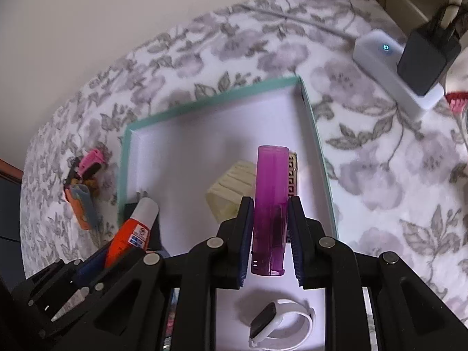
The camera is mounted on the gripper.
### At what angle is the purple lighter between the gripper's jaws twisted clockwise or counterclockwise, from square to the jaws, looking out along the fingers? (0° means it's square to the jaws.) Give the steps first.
Ends: upper column 274, row 145; lower column 267, row 275
Axis, lower to upper (right, down, forward): x=0.08, y=-0.99, z=0.11
Fingers: x=0.15, y=-0.38, z=0.91
Result: Clockwise by 3 deg

